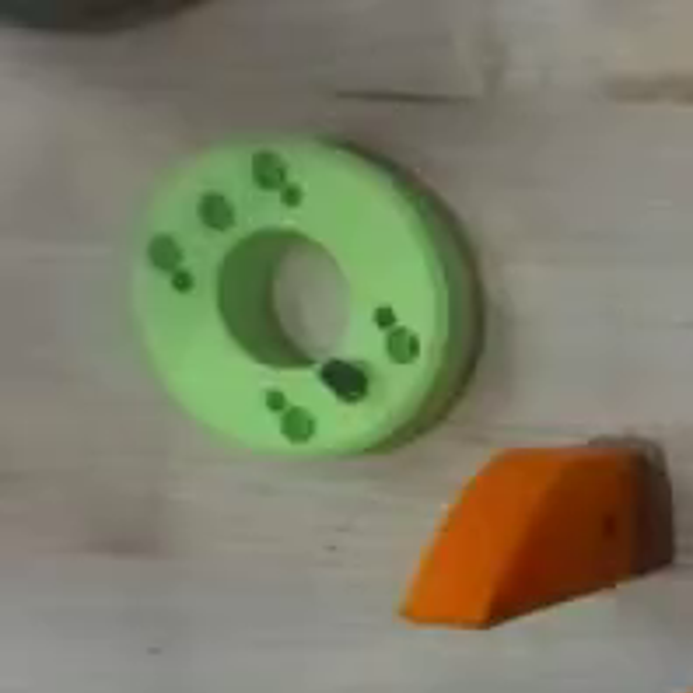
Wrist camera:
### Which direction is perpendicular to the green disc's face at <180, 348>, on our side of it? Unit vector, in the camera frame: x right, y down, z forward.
x=-0.54, y=-0.02, z=-0.84

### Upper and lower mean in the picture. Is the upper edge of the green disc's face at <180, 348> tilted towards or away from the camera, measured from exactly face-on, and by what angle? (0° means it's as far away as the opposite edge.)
0 degrees

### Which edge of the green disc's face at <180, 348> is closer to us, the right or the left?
the right edge

